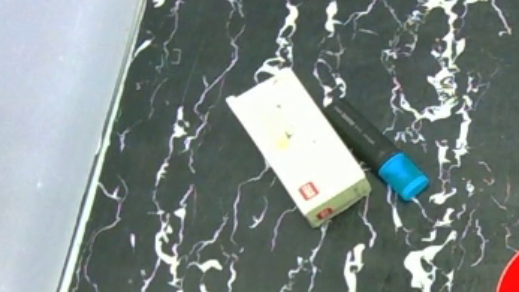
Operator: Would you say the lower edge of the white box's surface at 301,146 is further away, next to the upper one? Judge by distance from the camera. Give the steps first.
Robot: Normal (right, down, forward): (-0.31, -0.41, -0.86)
Result: no
